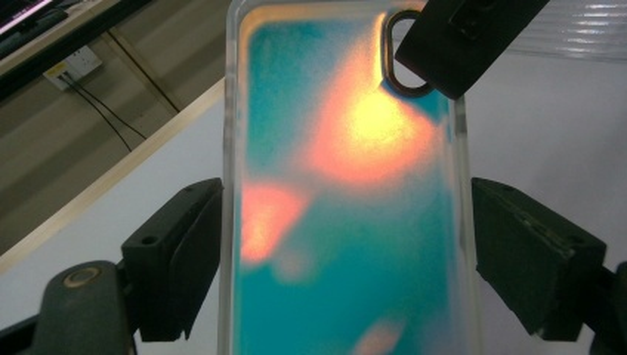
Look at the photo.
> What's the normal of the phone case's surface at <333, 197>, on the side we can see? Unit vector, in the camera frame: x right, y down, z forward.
x=0.01, y=-0.15, z=-0.99
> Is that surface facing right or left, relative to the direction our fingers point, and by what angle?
Right by 1 degree
